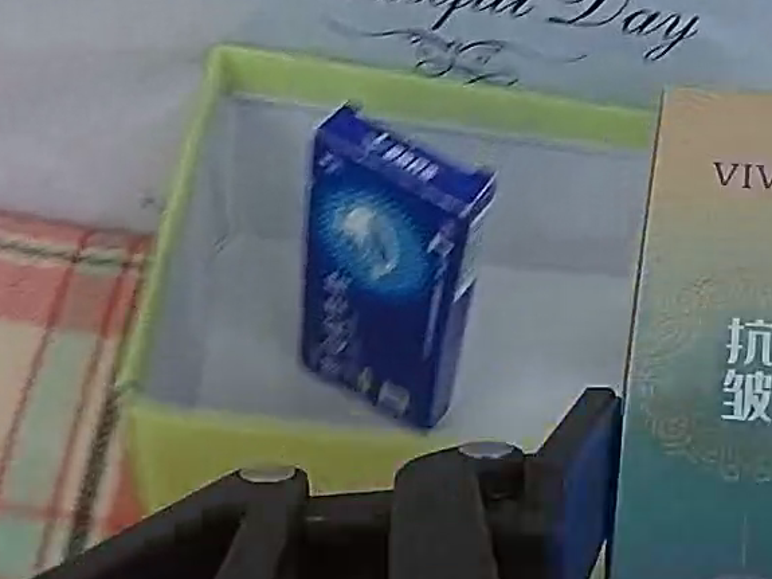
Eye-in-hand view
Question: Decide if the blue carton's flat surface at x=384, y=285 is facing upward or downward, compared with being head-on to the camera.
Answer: downward

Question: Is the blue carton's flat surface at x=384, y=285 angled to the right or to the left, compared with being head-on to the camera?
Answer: to the left

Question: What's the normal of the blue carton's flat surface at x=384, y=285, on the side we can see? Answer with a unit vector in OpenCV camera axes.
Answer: x=-0.54, y=0.57, z=-0.62

